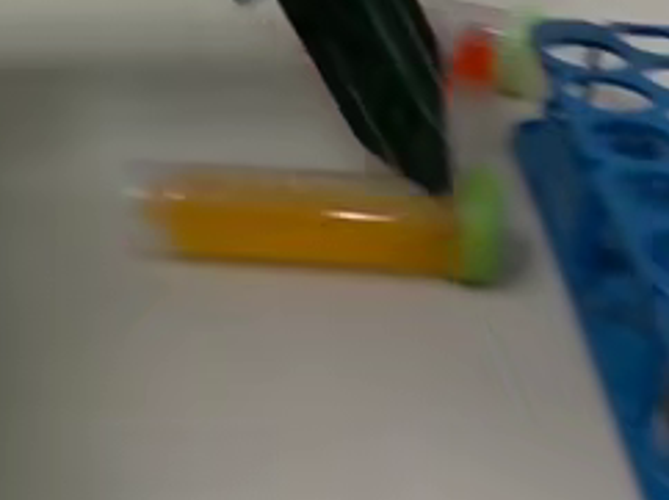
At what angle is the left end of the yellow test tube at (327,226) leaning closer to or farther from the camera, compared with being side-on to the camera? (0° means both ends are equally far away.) Closer by 1 degree
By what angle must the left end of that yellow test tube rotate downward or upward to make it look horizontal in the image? Turn it down by 4 degrees
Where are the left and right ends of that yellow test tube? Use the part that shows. (145,213) and (503,239)
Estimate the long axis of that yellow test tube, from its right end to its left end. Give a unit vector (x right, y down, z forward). x=-1.00, y=-0.06, z=-0.03
